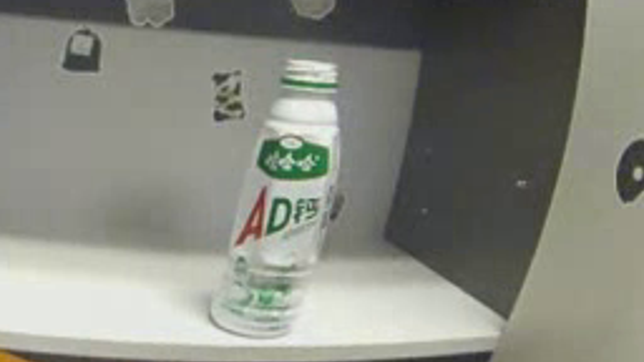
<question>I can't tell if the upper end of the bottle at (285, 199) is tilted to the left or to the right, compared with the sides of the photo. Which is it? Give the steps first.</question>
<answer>Ends: upper (311, 61); lower (245, 335)
Result: right</answer>
